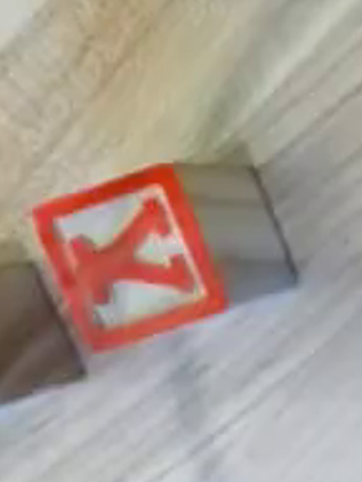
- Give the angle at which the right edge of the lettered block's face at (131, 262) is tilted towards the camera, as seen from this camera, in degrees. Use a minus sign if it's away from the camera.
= 32
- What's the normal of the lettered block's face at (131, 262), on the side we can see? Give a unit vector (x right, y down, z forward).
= [-0.49, 0.08, -0.87]
